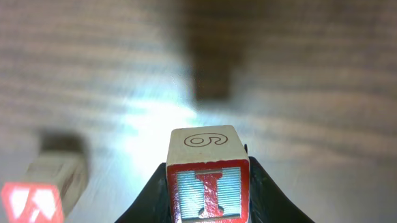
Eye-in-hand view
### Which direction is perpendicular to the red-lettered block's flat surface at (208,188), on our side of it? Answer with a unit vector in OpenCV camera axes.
(0.05, 0.24, -0.97)

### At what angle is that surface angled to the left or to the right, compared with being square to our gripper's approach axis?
right by 4°

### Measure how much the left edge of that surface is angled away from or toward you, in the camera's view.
toward by 6°

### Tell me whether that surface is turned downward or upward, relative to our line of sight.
down

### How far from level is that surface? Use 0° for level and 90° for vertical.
11°

